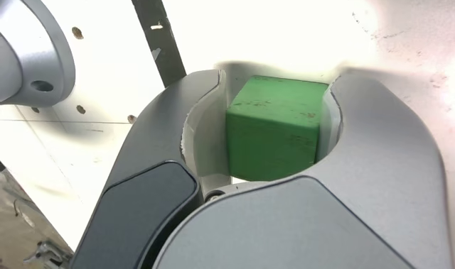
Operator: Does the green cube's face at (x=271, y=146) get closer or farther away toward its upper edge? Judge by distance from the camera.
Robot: Closer
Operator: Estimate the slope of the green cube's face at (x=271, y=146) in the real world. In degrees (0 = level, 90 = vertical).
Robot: 9 degrees
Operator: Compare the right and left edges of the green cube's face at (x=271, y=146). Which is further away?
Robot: Left
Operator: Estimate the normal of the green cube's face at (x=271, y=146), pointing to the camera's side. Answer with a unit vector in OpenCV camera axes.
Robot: (-0.34, 0.48, -0.81)
